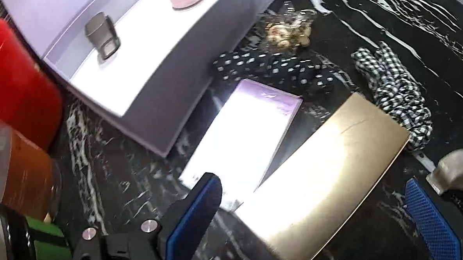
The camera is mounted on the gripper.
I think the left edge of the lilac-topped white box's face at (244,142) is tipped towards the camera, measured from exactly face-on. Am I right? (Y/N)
N

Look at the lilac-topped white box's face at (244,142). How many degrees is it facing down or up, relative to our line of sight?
23° up

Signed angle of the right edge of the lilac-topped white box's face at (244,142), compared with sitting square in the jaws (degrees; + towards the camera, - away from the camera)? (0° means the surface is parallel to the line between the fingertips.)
-1

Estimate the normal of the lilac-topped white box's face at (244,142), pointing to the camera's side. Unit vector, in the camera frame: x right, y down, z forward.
x=-0.26, y=-0.43, z=-0.86

